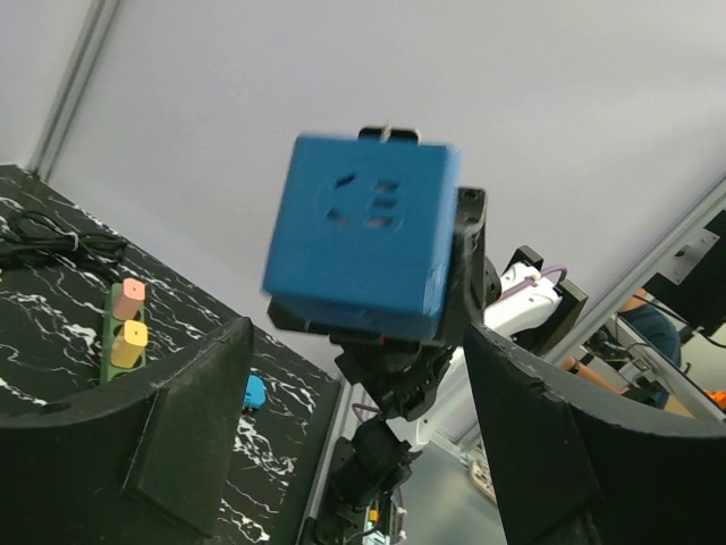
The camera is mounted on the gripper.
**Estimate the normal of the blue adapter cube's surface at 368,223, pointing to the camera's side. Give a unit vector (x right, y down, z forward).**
[-0.14, -0.29, -0.95]

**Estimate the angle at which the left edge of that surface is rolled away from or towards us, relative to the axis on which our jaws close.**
away from us by 8°

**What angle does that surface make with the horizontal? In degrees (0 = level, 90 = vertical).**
64°

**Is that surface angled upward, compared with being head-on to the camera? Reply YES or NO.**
YES

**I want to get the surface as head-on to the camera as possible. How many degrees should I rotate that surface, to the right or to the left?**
turn it to the right by 8°

